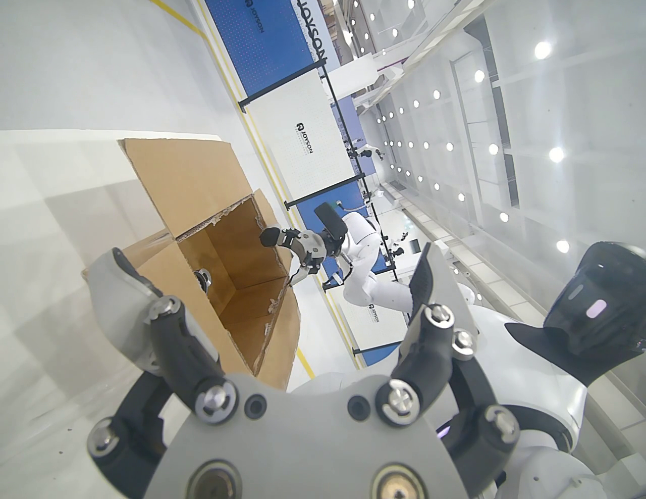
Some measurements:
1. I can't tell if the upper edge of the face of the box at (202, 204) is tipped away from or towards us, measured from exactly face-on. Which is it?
Away
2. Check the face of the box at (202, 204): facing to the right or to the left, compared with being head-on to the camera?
Right
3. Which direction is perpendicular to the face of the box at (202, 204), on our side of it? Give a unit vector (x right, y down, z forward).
x=0.95, y=-0.26, z=-0.16
